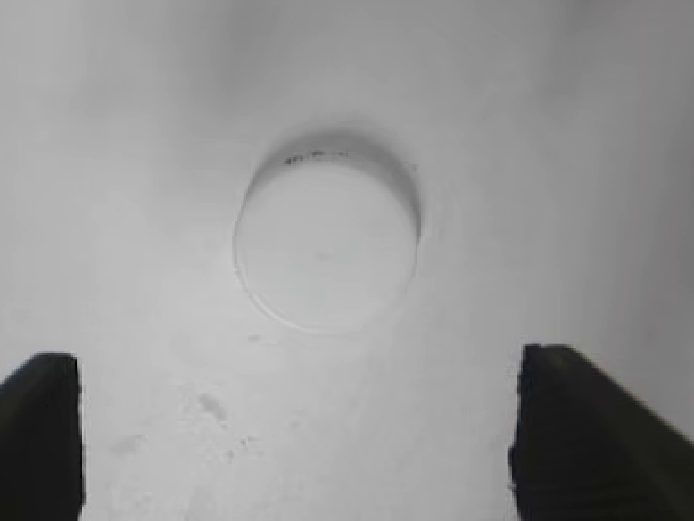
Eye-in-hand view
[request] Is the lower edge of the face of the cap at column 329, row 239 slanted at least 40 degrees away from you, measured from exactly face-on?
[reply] No.
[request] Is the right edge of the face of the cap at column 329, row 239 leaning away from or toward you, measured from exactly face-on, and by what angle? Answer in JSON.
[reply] {"direction": "toward", "degrees": 3}
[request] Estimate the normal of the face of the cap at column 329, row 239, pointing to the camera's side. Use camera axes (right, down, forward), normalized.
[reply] (-0.03, 0.35, -0.94)
